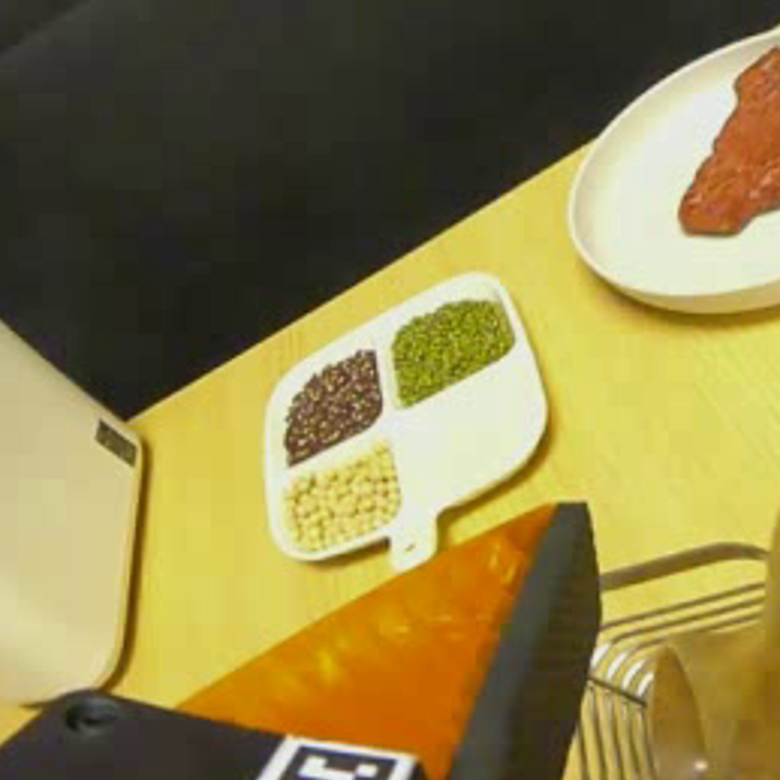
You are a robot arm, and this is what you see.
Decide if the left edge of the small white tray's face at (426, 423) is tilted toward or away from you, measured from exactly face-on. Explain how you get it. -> Normal (right, down, forward): x=-0.59, y=-0.56, z=-0.58
Result: away from me
